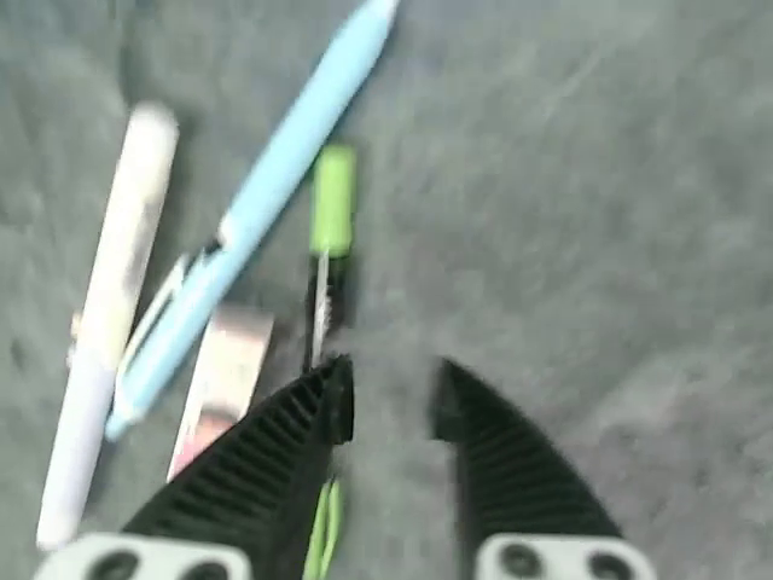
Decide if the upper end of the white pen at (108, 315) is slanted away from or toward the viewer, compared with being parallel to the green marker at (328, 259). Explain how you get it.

Ends: upper (159, 105); lower (53, 549)
Axis, lower to upper (right, down, forward): [0.39, -0.84, -0.38]
Other ends: upper (340, 145); lower (316, 372)
Other axis, lower to upper: [0.14, -0.93, -0.35]
Result: Toward the viewer.

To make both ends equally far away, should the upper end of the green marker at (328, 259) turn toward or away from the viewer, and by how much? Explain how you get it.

Ends: upper (340, 145); lower (316, 372)
Axis, lower to upper (right, down, forward): [0.14, -0.93, -0.35]
Result: Turn it 19° away from the viewer.

